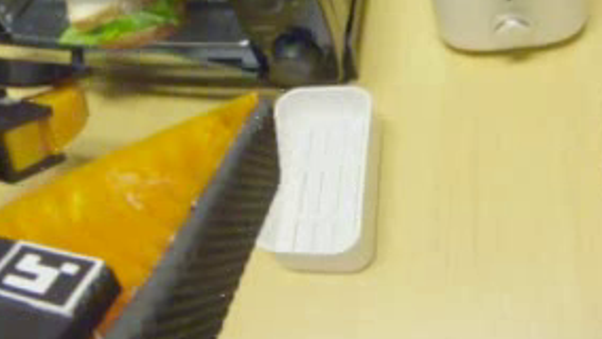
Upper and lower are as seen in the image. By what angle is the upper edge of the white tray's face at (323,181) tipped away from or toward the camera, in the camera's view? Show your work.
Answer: Normal (right, down, forward): [-0.29, -0.47, -0.84]
Result: 28° away from the camera.
